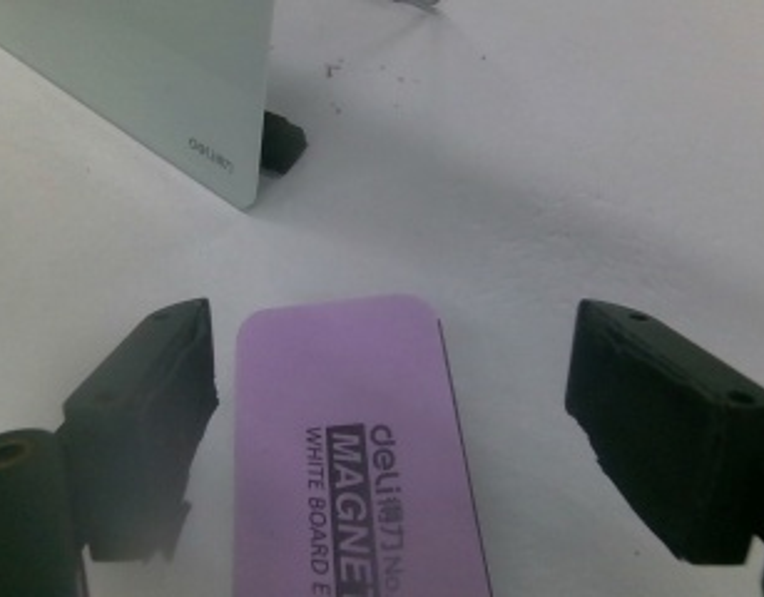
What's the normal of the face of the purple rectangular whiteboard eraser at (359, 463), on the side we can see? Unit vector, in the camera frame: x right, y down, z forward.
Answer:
[-0.02, -0.49, -0.87]
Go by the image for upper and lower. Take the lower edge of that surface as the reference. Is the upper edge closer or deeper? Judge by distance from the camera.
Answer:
Deeper.
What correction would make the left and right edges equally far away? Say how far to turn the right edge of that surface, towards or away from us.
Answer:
Turn it 3° away from us.
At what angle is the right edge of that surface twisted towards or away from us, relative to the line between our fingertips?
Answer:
5° towards us.
